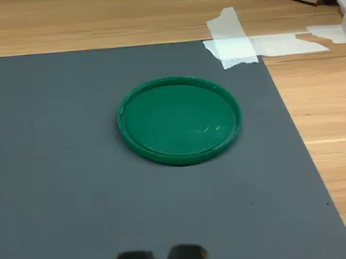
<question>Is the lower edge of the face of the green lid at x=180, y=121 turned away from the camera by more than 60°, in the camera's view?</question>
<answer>No.</answer>
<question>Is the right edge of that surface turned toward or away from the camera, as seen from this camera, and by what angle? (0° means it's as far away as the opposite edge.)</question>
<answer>0°.</answer>
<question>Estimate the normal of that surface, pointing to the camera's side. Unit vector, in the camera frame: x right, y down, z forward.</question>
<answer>[-0.01, -0.76, -0.66]</answer>
